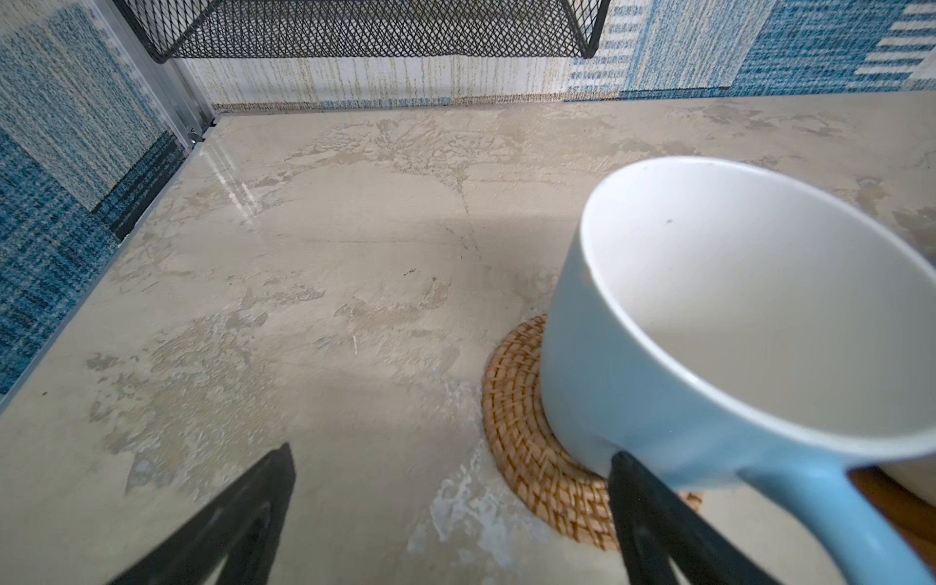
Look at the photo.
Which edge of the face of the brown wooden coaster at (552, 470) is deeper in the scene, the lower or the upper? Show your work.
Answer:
Normal (right, down, forward): [-0.01, -0.59, -0.80]
Result: upper
